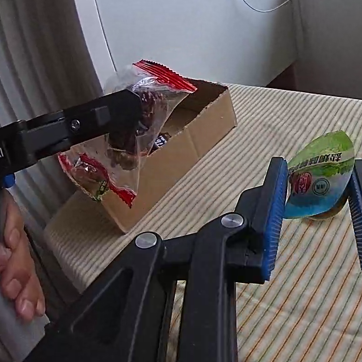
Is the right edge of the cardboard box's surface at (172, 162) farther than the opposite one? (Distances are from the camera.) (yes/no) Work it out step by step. Normal (right, down, forward): x=0.68, y=0.36, z=-0.64
Result: yes
